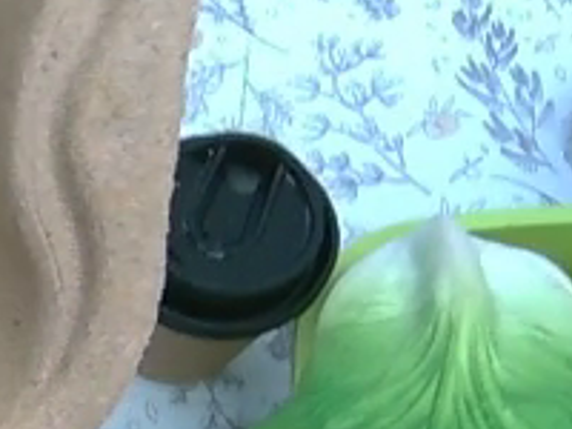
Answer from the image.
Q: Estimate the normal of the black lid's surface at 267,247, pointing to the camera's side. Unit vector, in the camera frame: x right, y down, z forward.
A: [0.29, -0.51, -0.81]
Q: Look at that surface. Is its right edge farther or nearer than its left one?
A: farther
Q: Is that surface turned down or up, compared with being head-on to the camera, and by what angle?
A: 30° up
